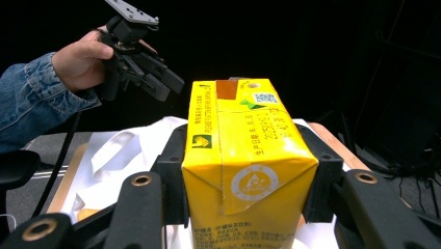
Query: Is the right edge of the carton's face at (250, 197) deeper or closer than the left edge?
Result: Deeper.
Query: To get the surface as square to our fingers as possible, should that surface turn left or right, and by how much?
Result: Turn it left by 6°.
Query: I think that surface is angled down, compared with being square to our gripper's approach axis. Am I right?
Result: Yes.
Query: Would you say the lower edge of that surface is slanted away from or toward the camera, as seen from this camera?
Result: Away.
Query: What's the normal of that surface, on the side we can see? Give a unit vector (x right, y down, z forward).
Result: (0.11, 0.54, -0.83)
